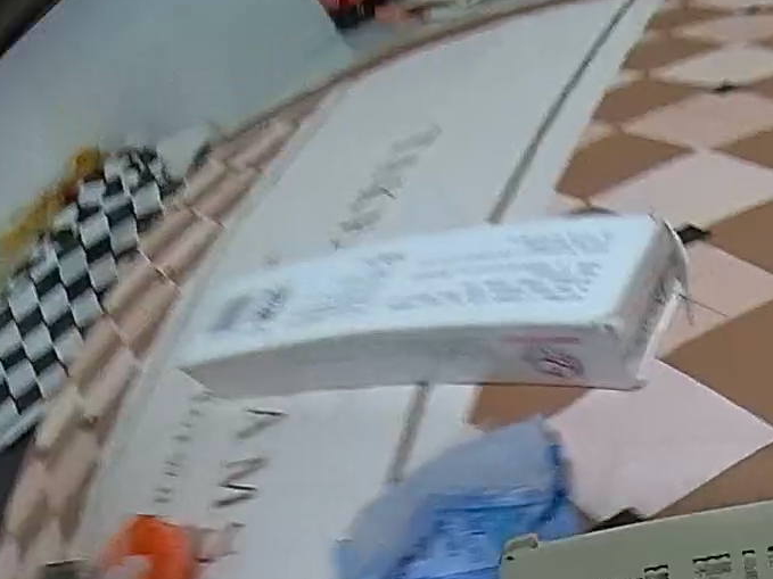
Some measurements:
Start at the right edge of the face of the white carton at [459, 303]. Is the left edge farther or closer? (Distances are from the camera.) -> farther
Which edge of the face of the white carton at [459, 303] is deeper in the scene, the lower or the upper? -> the upper edge
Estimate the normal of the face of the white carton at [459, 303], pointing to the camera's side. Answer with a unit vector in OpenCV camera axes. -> x=-0.54, y=-0.66, z=-0.53
